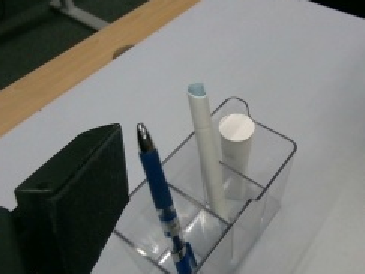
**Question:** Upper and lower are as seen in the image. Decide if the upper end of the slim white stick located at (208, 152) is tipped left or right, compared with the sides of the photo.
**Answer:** left

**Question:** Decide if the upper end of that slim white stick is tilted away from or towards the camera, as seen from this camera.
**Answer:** towards

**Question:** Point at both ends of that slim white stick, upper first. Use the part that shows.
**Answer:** (195, 83) and (220, 220)

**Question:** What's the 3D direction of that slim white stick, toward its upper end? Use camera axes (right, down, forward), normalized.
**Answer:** x=-0.19, y=-0.92, z=-0.35

